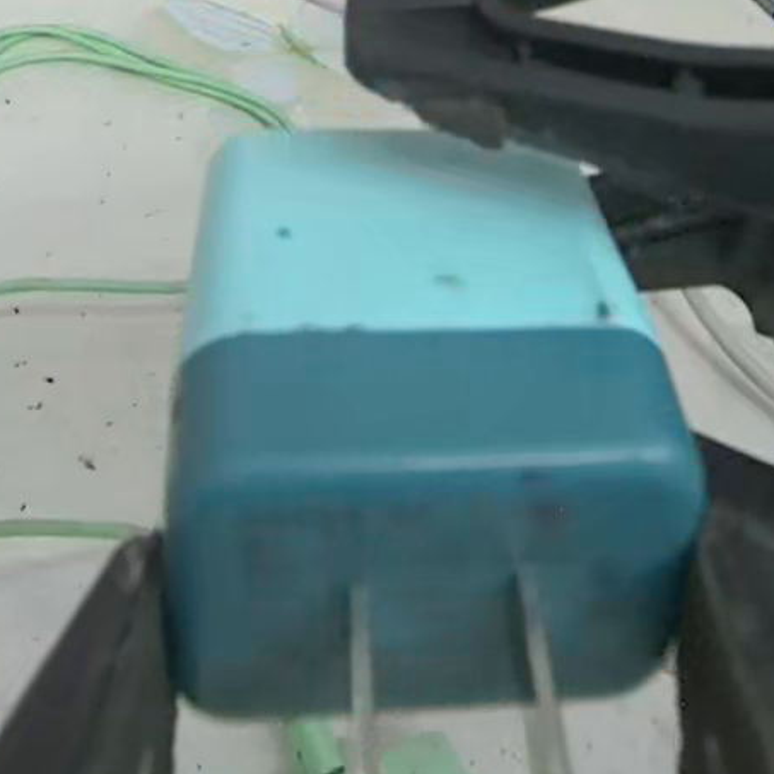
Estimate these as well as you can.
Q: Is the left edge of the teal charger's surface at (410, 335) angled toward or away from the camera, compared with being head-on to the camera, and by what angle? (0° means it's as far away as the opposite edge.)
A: toward the camera by 5 degrees
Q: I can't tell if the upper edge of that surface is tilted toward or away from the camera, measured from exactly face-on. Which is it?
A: away from the camera
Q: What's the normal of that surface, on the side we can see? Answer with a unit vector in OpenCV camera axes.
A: (0.05, -0.68, -0.73)
